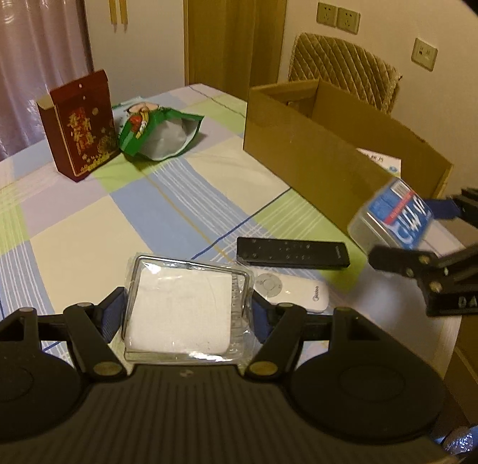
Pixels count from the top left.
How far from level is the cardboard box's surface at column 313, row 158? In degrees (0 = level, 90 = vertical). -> 87 degrees
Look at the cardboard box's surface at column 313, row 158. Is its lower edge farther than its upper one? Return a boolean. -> true
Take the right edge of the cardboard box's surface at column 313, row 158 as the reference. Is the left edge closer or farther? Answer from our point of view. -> farther
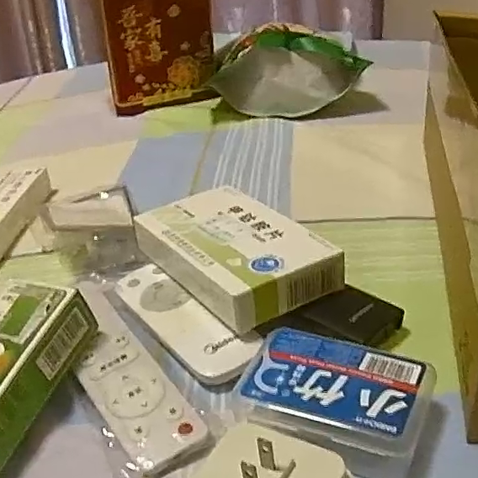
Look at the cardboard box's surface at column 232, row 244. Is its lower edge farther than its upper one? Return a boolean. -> false
